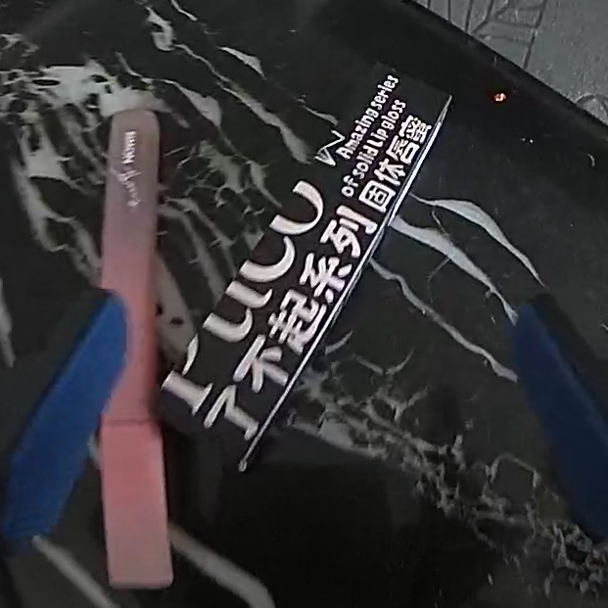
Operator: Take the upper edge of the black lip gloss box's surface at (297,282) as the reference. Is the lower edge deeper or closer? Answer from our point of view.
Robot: closer
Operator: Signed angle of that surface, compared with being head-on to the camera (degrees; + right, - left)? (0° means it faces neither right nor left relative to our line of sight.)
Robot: 2
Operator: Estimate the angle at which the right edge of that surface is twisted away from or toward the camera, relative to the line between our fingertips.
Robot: away from the camera by 2 degrees
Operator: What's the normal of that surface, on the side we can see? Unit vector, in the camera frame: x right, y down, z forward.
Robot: (0.04, -0.30, -0.95)
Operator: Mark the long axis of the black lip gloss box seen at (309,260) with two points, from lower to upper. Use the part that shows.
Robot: (195,439) and (418,77)
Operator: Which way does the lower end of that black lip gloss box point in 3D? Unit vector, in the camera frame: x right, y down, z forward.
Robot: (-0.49, 0.82, -0.28)
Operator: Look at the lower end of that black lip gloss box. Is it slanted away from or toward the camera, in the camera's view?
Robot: toward the camera
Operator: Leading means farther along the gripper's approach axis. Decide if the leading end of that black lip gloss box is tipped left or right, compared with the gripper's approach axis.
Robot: right
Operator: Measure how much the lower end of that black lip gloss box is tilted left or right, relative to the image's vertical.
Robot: left by 32 degrees
